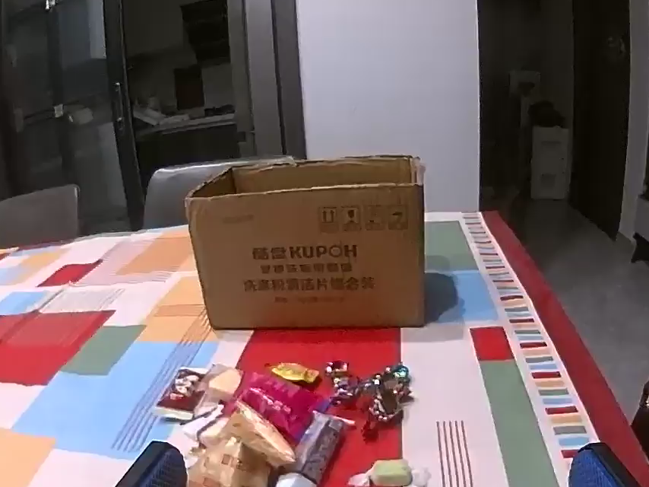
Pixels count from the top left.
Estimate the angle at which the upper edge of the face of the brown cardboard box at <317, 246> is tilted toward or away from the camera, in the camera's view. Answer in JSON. {"direction": "toward", "degrees": 23}
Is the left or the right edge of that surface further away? The left edge.
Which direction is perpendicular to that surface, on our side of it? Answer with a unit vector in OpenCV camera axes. x=-0.15, y=0.38, z=-0.91
